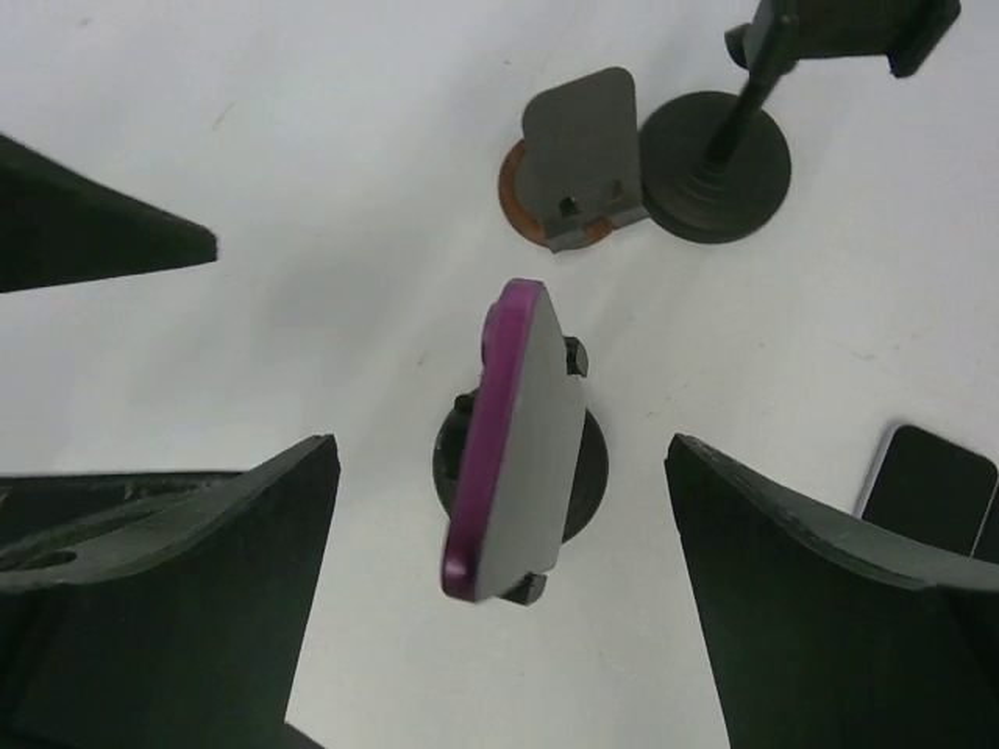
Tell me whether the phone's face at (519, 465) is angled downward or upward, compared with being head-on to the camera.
down

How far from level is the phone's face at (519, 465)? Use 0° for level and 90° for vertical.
78 deg

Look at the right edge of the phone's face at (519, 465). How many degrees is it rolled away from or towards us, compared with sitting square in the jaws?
away by 73 deg

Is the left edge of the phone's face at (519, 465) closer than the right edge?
yep

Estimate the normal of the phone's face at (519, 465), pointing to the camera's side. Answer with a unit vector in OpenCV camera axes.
[0.95, 0.15, -0.27]

